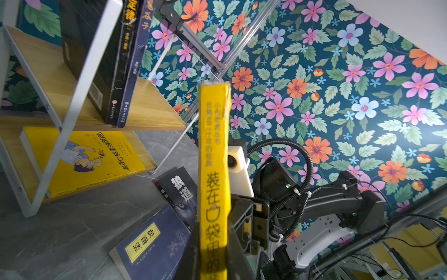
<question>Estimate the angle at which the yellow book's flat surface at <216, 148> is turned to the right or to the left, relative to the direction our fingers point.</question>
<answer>0 deg</answer>
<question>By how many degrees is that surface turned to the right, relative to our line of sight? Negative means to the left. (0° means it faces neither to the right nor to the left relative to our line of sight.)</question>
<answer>1</answer>
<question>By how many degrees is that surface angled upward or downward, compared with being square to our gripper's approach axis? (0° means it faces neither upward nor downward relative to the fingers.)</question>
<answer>28 deg up</answer>
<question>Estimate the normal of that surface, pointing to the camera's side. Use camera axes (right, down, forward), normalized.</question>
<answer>x=0.06, y=-0.03, z=-1.00</answer>
